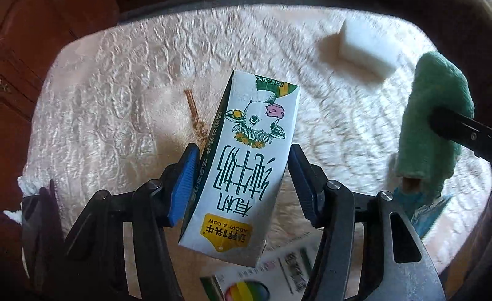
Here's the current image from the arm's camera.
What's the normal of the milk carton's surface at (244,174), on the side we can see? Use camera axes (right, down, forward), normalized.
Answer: (0.03, -0.09, -1.00)
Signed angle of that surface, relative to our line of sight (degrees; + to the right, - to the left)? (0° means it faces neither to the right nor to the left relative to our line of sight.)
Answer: 1
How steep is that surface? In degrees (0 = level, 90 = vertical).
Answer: 7°
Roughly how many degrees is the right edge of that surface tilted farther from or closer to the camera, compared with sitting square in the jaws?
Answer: 0°
